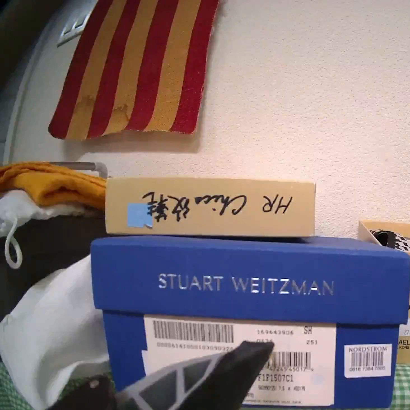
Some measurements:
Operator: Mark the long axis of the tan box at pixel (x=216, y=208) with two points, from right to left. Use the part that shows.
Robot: (x=314, y=211) and (x=105, y=208)
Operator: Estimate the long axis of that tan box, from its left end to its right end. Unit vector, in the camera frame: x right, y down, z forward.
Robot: [0.95, 0.00, -0.32]
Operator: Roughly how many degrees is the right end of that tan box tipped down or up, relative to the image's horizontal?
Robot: Down by 1°.
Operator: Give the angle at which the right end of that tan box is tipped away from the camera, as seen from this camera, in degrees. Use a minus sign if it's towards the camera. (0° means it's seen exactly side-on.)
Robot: -19
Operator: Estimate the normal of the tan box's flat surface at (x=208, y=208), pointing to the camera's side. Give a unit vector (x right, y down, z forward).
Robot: [-0.32, -0.01, -0.95]
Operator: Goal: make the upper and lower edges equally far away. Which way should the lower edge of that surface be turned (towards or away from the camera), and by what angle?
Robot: 0°.
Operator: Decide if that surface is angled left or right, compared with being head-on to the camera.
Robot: Left.
